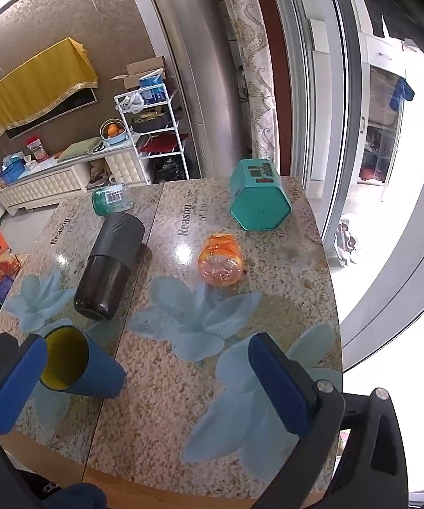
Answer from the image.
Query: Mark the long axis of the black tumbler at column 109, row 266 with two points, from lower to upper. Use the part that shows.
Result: column 92, row 319 and column 128, row 213
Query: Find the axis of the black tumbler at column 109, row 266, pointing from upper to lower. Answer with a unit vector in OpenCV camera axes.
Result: (-0.12, 0.85, -0.51)
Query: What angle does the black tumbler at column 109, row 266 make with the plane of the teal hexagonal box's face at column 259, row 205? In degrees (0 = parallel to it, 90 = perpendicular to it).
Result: 80 deg
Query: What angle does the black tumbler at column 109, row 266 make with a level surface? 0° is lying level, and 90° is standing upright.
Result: 8 deg
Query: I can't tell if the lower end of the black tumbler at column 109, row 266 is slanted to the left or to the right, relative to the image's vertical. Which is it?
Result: Left
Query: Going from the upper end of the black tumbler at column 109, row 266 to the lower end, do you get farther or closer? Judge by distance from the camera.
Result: Closer
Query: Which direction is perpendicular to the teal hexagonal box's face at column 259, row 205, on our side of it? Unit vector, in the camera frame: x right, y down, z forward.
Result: (-0.03, 0.77, -0.63)
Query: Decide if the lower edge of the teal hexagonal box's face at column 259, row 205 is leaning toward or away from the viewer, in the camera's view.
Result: Away
